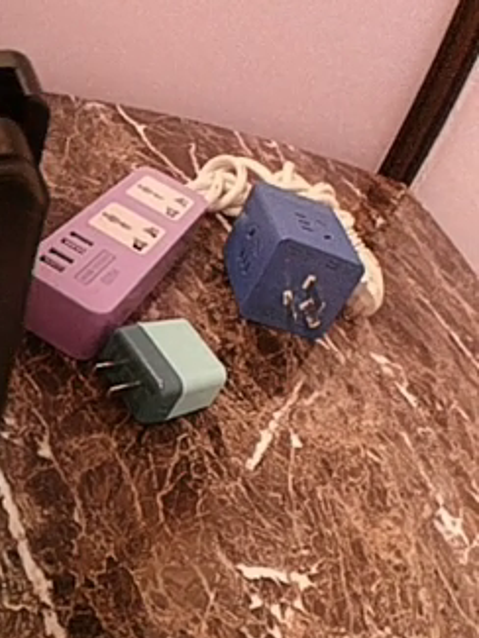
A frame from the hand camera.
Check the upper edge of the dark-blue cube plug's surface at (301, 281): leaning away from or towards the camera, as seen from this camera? Towards
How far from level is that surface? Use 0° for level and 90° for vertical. 88 degrees
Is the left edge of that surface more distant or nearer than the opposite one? Nearer
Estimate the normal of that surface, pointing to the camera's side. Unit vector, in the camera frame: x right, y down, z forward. x=0.18, y=0.64, z=-0.75
